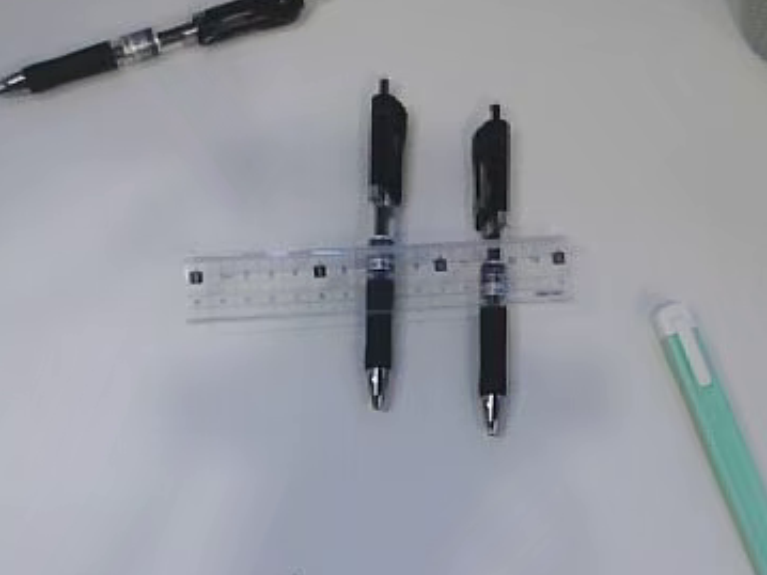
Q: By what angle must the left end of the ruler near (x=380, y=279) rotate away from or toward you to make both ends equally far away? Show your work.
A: Ends: left (x=185, y=290); right (x=572, y=268)
Axis, right to left (right, down, forward): [-1.00, 0.06, -0.02]
Result: Turn it 1° away from me.
